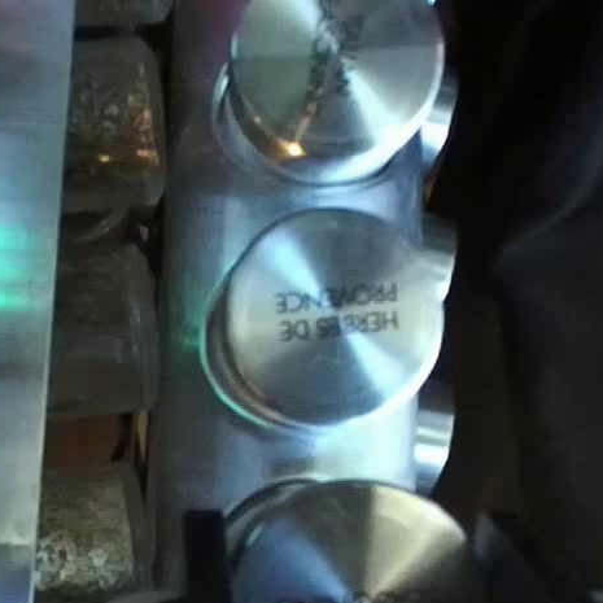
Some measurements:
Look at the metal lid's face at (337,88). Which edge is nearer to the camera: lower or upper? the lower edge
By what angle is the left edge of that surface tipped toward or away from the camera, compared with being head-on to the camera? toward the camera by 5 degrees
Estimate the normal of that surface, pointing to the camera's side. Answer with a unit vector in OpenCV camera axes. [0.05, -0.14, -0.99]
